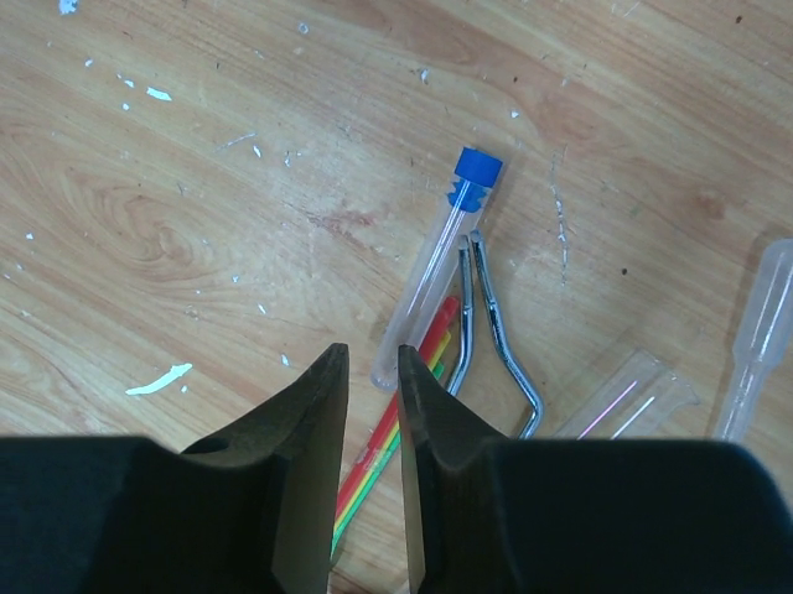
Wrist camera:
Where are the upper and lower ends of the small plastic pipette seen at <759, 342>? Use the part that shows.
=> <788, 239> and <731, 442>
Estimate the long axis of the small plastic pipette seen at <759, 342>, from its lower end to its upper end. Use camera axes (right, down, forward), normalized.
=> [0.03, -0.95, -0.31]
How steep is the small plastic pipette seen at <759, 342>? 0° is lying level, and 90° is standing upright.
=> 1 degree
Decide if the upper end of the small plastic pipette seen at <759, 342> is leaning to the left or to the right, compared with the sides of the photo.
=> Right
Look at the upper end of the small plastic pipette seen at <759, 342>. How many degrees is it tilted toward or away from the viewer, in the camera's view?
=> Toward by 18 degrees
